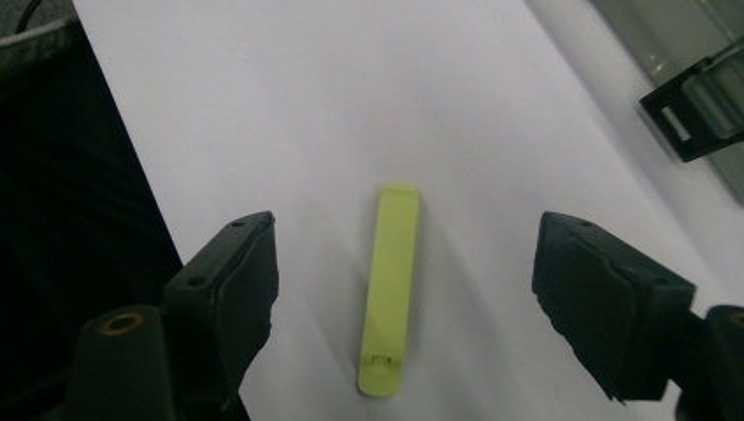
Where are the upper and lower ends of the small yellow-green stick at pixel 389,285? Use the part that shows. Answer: 401,184 and 377,396
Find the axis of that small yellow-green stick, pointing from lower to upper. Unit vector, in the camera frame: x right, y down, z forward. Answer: x=0.12, y=-0.98, z=0.17
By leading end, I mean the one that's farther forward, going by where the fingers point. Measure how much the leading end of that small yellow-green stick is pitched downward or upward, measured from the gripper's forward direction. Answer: 62 degrees upward.
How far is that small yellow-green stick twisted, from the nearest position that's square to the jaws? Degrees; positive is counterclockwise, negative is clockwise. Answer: -8
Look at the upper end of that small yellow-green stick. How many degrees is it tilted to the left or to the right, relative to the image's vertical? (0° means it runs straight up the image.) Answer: 6 degrees to the right.
